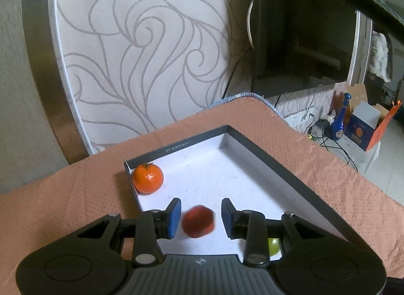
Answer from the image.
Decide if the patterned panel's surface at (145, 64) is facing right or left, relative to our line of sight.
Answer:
right
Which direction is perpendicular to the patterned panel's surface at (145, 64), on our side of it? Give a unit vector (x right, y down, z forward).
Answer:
(0.53, 0.50, -0.69)
